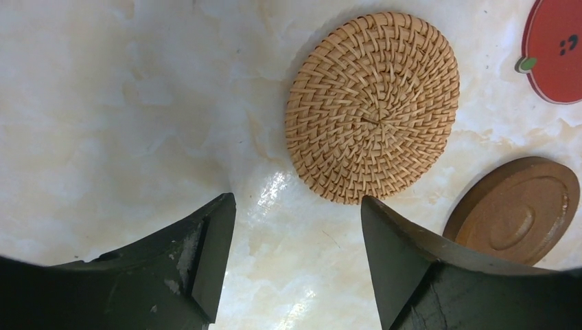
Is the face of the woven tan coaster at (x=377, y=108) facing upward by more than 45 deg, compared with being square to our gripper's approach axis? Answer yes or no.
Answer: No
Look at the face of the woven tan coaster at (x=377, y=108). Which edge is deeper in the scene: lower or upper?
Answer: Lower
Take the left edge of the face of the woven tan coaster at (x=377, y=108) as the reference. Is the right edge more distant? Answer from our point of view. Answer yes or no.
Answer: Yes
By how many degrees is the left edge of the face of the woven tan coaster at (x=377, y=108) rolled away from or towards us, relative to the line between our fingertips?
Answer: 15 deg towards
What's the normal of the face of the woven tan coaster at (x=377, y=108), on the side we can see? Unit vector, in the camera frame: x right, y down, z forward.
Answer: x=0.24, y=0.42, z=-0.88
